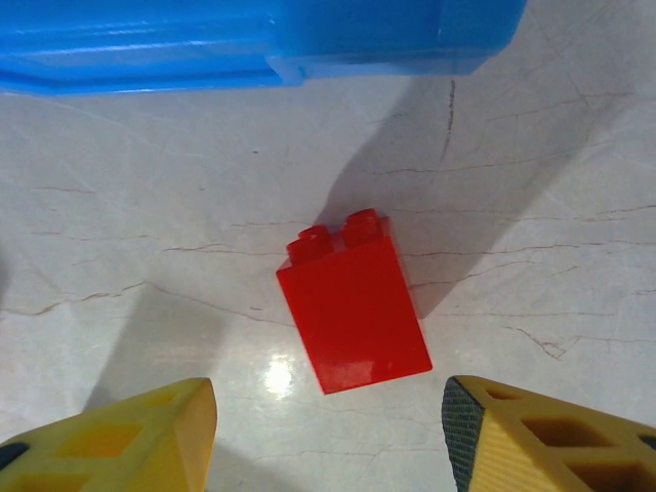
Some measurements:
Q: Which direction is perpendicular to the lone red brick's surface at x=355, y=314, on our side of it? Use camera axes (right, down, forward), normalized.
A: (-0.10, 0.28, -0.96)
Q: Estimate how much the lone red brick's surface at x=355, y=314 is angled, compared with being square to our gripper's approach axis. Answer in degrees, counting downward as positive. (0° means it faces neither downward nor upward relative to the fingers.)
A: -10
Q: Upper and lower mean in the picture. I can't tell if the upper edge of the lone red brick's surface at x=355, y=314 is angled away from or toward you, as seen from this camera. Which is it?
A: Toward.
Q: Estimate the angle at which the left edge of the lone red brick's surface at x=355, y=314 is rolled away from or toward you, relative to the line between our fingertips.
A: Away by 6 degrees.
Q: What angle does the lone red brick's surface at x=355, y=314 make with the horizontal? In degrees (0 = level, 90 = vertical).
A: 3 degrees.
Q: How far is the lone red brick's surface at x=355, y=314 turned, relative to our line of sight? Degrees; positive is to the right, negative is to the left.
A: -2
